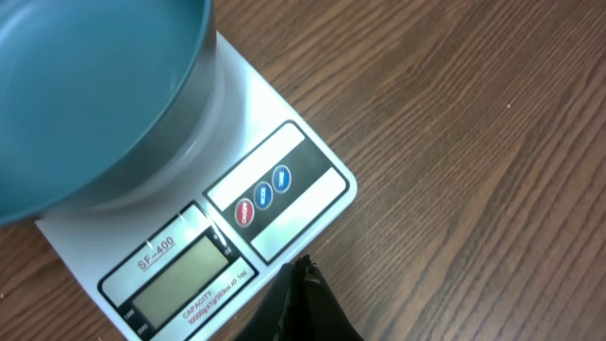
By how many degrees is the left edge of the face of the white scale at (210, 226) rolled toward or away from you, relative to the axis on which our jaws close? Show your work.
Normal (right, down, forward): [0.10, -0.15, -0.98]
Line between the fingertips: [1.00, 0.01, 0.00]
Result: 6° toward
